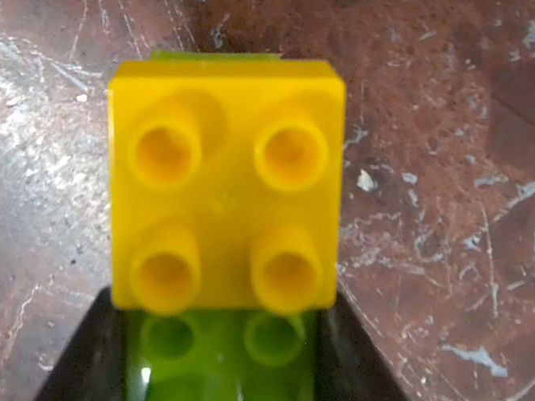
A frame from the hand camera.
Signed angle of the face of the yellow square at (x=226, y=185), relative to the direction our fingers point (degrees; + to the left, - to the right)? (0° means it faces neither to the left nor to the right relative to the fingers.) -2
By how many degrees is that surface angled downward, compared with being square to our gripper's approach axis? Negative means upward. -22
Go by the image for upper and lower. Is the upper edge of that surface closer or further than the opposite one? closer
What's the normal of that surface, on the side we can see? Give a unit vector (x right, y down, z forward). x=0.11, y=0.39, z=-0.91
